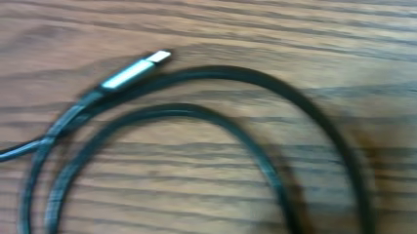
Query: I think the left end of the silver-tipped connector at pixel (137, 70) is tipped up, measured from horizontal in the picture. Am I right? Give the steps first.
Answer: Ends: left (102, 90); right (170, 51)
Result: no
